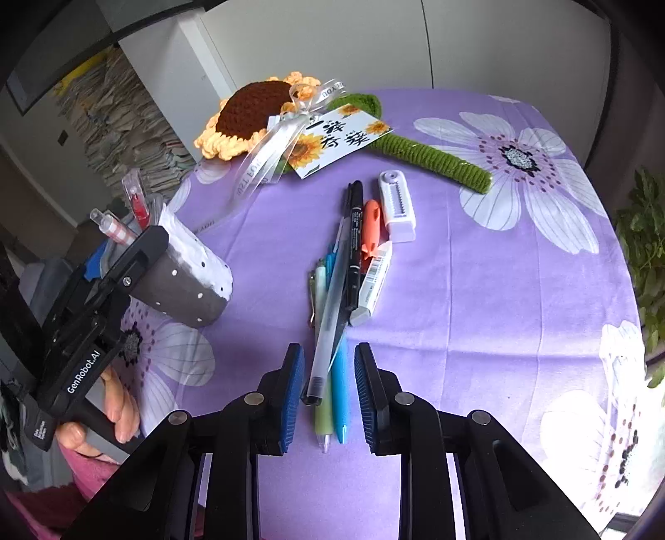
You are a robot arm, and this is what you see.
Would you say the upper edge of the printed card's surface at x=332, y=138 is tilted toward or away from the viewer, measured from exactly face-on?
Away.
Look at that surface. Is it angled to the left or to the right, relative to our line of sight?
Left.
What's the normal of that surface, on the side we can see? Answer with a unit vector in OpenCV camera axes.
[-0.23, -0.40, -0.89]
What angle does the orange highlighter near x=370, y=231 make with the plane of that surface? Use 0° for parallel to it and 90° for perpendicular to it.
14 degrees.
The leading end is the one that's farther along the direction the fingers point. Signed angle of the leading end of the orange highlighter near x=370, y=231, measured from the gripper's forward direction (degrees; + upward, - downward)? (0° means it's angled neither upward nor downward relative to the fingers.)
42
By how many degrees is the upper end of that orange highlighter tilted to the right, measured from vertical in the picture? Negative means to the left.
4
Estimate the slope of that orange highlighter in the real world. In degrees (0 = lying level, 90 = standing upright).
7 degrees.
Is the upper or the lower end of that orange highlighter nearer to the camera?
Lower.
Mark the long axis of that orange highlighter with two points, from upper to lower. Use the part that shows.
x=372, y=199 and x=368, y=262
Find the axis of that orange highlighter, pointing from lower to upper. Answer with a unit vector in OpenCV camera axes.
[0.15, -0.80, 0.58]
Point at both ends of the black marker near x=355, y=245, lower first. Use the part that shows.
x=352, y=310 and x=357, y=180
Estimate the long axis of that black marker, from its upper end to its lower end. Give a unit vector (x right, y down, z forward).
[-0.08, 0.80, -0.59]
